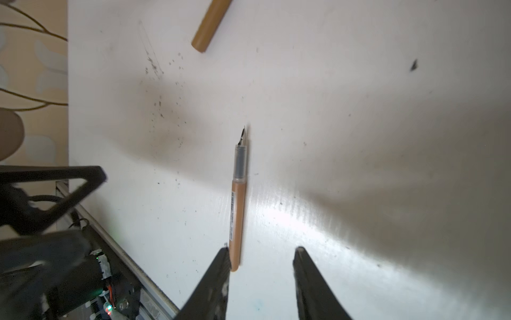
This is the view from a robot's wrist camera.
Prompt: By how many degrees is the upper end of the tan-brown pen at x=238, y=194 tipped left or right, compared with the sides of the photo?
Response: right by 4°

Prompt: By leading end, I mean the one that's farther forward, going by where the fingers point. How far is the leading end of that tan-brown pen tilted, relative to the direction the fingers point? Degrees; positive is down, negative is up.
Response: -70

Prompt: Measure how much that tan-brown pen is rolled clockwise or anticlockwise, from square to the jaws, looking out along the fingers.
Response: clockwise by 6°

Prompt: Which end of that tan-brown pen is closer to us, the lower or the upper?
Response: the upper end

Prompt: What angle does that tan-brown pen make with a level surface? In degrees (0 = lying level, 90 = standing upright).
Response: 0°

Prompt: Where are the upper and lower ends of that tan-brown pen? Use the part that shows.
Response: x=243, y=127 and x=232, y=271

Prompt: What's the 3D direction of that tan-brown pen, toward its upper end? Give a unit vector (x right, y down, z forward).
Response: x=0.09, y=-0.98, z=-0.15

